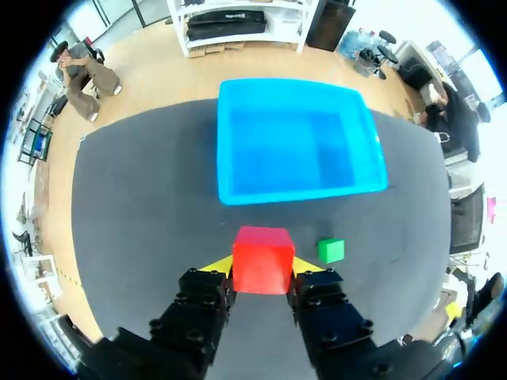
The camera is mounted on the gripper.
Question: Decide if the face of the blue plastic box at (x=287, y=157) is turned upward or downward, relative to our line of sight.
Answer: up

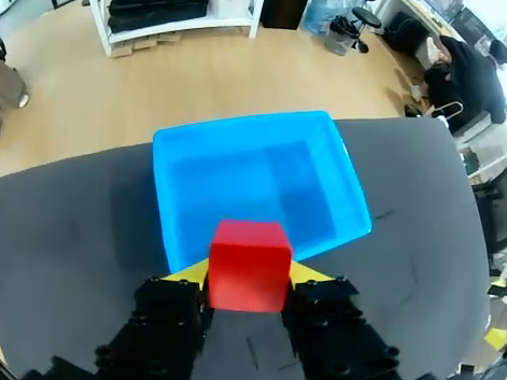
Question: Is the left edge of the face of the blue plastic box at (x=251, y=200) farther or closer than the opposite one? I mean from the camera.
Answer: closer

